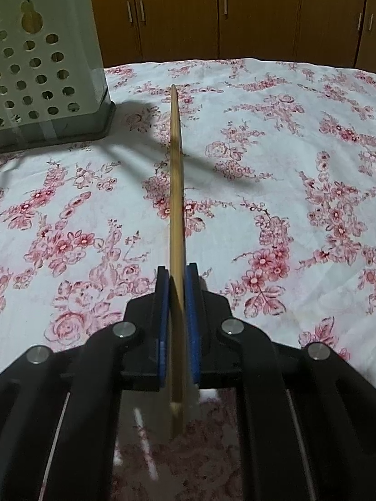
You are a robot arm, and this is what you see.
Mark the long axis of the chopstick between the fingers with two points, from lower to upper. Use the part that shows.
x=179, y=437 and x=174, y=85
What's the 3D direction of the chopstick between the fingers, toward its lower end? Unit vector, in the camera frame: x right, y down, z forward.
x=0.03, y=0.85, z=-0.52
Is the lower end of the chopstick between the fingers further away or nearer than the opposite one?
nearer
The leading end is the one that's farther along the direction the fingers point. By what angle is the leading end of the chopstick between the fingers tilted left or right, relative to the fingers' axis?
1 degree left
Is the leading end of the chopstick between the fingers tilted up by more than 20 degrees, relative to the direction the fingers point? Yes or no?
yes
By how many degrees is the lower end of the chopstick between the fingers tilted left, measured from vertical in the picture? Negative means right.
-1
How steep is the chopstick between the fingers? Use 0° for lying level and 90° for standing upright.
0 degrees
